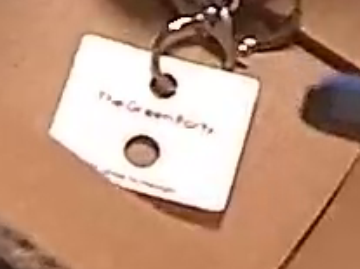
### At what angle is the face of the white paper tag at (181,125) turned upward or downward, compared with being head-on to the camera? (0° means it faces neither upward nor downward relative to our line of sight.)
8° up.

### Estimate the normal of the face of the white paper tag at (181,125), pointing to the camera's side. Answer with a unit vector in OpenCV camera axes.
[0.13, -0.13, -0.98]

